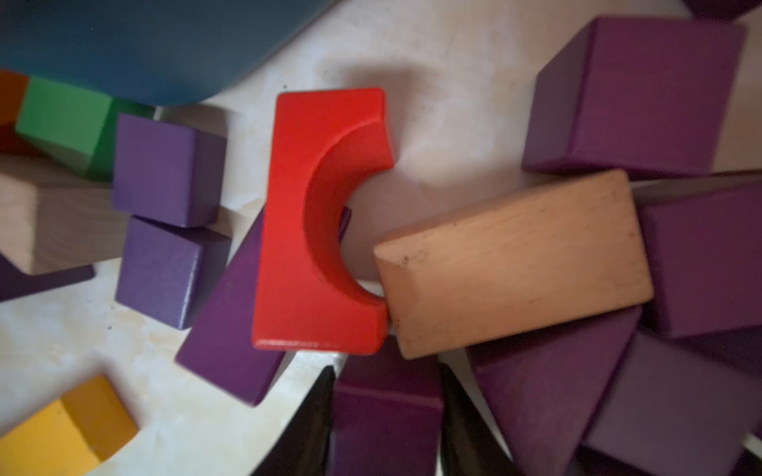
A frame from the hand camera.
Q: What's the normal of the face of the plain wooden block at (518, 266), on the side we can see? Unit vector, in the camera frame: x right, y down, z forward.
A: (-0.12, 0.13, -0.98)
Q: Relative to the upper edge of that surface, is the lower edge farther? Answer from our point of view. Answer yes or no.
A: Yes.
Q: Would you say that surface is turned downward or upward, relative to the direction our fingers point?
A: Up.
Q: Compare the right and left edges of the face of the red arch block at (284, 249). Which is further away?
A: Left.
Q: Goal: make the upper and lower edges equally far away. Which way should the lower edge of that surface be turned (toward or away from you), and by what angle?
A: Turn it 7 deg away from me.
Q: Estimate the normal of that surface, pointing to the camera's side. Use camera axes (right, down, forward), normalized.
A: (-0.13, -0.14, -0.98)
